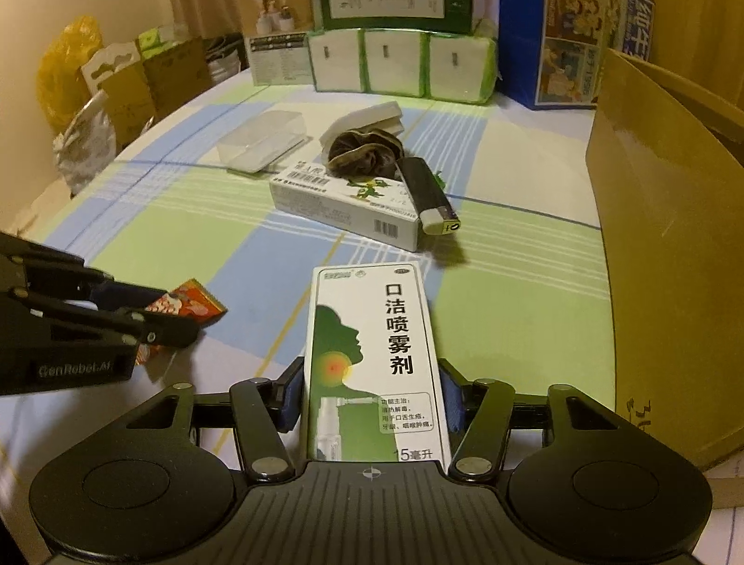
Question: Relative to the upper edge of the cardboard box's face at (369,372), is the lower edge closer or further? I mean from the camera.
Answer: closer

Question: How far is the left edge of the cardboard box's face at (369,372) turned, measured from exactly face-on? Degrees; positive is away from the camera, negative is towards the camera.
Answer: 4

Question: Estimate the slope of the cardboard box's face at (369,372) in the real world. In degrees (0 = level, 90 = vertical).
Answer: 3 degrees

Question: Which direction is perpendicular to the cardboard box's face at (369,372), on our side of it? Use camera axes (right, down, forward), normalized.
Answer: x=-0.05, y=-0.68, z=-0.73

